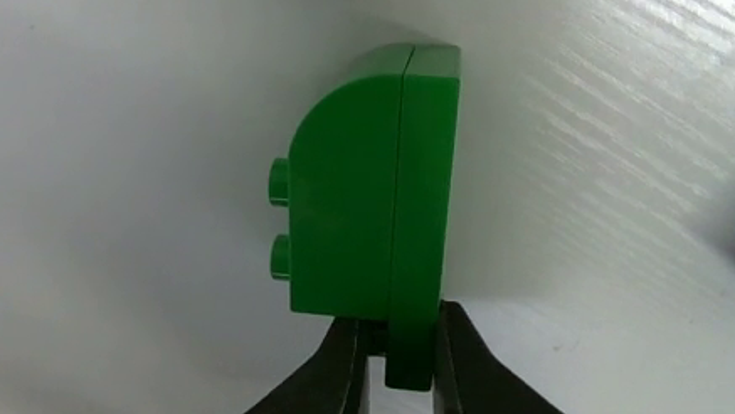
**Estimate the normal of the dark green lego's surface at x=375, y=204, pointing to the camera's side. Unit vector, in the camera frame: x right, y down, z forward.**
x=-0.14, y=0.37, z=-0.92

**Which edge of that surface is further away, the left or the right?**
the left edge

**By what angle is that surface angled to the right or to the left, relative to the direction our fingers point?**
to the left by 6 deg

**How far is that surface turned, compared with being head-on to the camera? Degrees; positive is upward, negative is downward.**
-22

